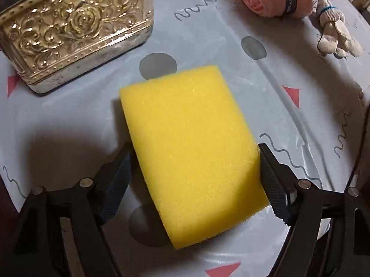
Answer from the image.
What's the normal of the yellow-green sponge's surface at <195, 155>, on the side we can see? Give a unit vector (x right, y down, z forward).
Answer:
[0.09, -0.27, -0.96]
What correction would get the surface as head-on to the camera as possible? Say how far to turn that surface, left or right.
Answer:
Turn it 8 degrees left
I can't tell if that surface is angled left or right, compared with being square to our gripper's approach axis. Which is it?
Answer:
Right
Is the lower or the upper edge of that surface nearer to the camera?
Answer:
Lower
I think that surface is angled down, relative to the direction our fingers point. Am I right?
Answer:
No
